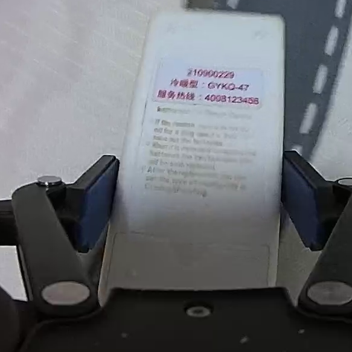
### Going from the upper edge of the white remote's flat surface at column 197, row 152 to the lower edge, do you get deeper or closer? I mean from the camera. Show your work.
Normal (right, down, forward): (-0.10, -0.31, -0.95)
Result: closer

